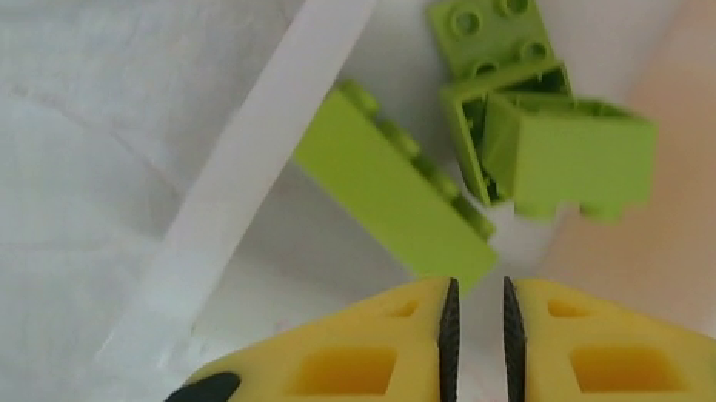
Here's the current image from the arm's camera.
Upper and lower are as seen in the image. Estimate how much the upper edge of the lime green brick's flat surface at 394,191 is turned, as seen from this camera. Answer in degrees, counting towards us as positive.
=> 17
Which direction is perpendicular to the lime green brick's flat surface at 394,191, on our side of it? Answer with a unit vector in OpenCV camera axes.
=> [0.11, 0.31, -0.94]
